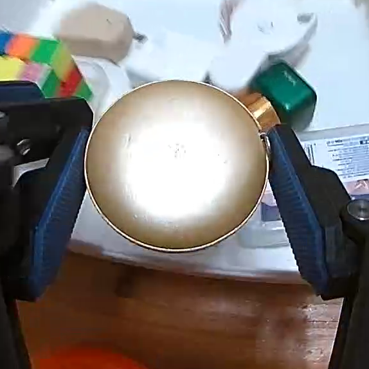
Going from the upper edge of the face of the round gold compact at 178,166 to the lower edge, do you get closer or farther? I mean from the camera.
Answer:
closer
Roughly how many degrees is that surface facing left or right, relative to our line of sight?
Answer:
1° left
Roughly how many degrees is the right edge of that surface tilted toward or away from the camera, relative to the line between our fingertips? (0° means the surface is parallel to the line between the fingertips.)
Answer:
1° toward
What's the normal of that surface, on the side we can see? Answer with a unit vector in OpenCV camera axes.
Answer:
x=0.01, y=-0.17, z=-0.99
